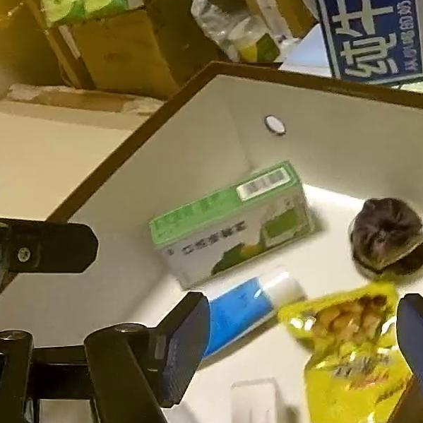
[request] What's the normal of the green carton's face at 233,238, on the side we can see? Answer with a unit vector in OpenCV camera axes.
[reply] x=0.24, y=0.61, z=-0.76
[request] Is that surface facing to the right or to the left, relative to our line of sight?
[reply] to the right
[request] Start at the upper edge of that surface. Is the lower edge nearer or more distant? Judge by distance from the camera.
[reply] more distant
